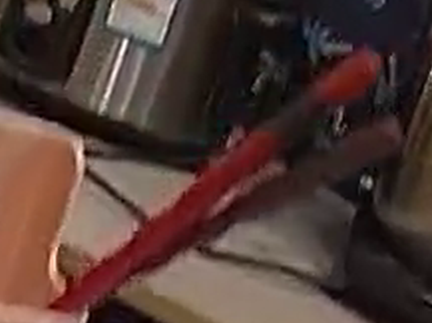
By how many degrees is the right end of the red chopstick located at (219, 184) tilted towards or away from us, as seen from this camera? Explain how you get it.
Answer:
Ends: right (377, 53); left (60, 320)
Axis, left to right (right, down, forward): (0.75, -0.66, -0.03)
Result: Towards by 3 degrees
